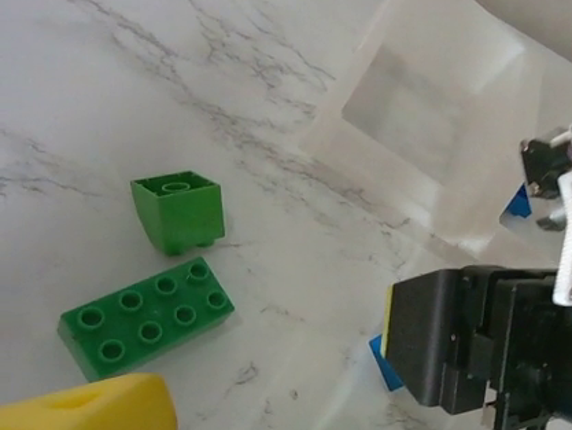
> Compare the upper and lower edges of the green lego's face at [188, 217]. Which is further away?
the lower edge
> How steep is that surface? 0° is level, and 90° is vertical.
47°
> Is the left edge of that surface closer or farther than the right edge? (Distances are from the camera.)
closer
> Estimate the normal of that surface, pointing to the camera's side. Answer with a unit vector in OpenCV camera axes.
[0.56, 0.30, -0.77]
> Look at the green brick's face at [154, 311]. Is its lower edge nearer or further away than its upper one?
nearer
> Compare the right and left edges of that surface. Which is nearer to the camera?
the left edge
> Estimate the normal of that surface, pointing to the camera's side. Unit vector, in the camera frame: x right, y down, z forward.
[0.38, -0.48, -0.80]
